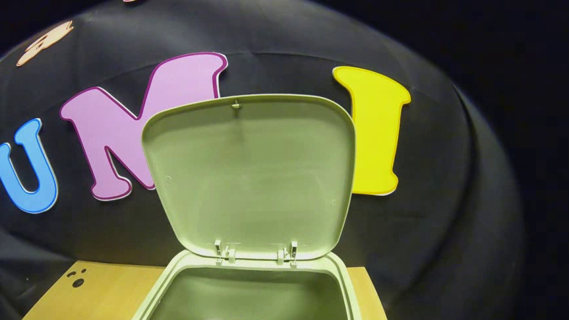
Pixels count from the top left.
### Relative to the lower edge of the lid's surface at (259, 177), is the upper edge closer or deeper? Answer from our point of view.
closer

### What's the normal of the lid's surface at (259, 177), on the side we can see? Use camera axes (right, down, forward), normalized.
x=0.03, y=0.28, z=-0.96

